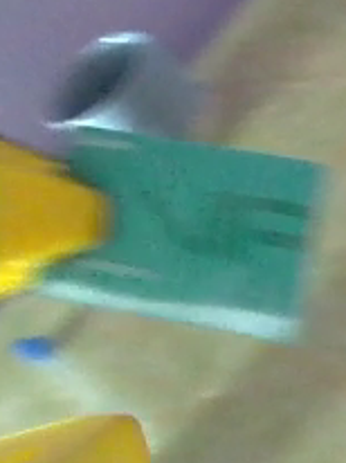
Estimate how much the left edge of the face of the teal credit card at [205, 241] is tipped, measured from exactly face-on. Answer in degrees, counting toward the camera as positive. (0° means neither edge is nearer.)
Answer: -27
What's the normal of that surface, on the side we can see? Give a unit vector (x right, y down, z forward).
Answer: (-0.48, -0.07, -0.87)
